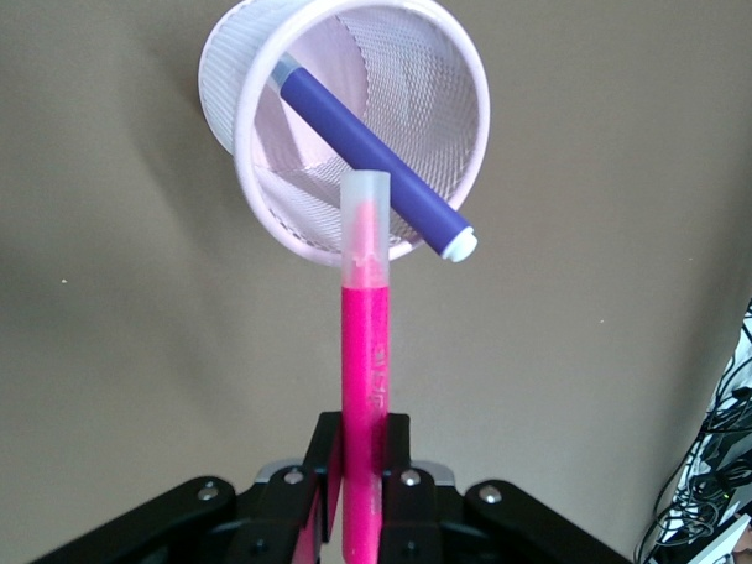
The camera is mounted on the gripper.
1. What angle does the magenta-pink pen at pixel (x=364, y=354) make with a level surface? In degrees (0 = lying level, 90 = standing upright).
22 deg
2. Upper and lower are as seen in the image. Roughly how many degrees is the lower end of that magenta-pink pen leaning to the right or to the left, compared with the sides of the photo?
Left by 1 deg
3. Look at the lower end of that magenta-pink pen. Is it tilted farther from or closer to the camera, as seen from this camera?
Farther
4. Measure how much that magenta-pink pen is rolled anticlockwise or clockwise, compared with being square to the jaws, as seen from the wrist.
Clockwise by 2 deg
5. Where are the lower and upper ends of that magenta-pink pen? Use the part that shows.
(x=361, y=563) and (x=367, y=170)
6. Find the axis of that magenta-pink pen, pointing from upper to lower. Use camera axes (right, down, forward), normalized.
(-0.02, 0.99, 0.12)
